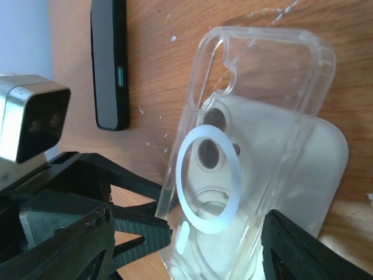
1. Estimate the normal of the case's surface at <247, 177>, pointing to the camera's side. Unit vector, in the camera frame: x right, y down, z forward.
(-0.75, 0.07, -0.66)
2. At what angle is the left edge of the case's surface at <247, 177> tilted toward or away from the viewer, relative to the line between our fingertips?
48° away
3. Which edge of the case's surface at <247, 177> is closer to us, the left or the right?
right
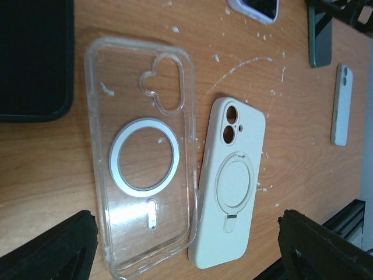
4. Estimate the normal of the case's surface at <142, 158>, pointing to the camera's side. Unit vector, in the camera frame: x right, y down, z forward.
(0.66, 0.07, -0.75)
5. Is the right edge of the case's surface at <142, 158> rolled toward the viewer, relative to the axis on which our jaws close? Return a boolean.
false
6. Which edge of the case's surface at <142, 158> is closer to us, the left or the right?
left
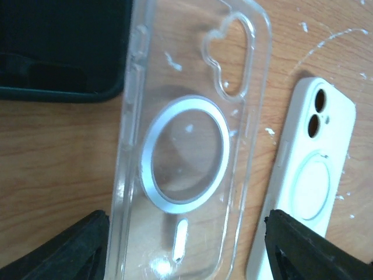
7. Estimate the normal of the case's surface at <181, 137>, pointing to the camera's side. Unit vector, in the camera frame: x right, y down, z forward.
(0.54, 0.14, -0.83)
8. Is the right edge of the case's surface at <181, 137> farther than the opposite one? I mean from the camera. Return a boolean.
true
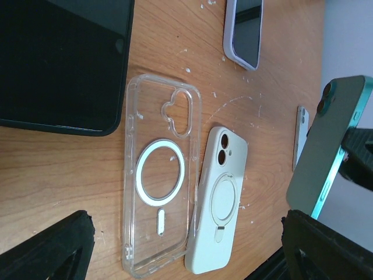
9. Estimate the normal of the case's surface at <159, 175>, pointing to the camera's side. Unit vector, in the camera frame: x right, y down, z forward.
(0.76, 0.03, -0.65)
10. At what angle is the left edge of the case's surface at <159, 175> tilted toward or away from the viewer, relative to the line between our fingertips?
50° toward
